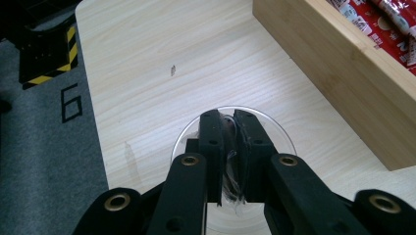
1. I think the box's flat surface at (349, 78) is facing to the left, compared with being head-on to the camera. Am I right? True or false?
True.
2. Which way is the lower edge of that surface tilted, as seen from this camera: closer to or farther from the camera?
Farther from the camera.
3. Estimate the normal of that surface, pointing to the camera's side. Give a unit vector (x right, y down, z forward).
(-0.89, 0.46, -0.04)
